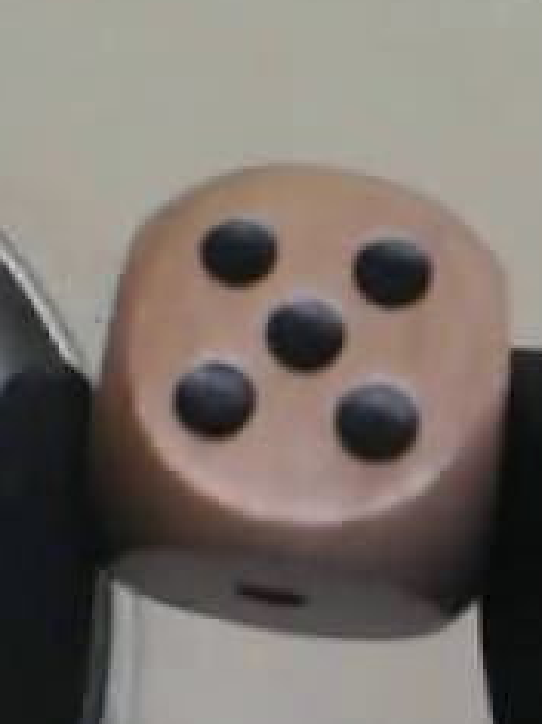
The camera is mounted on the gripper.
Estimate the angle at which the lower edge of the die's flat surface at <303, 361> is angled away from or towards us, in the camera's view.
25° towards.
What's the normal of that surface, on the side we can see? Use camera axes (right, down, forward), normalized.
(0.02, -0.42, -0.91)
